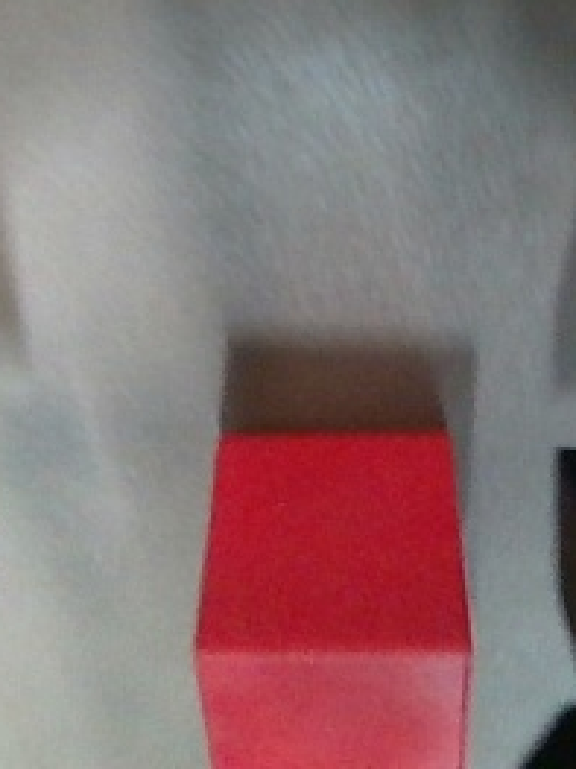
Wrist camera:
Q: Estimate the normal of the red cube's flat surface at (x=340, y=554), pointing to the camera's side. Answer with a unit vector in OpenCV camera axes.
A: [-0.05, -0.70, -0.71]
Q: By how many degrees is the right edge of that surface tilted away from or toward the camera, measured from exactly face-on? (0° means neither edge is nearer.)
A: 2° toward
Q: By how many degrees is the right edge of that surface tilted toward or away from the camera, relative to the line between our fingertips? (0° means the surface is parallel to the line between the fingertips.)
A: 1° toward
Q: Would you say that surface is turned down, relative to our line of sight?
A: No
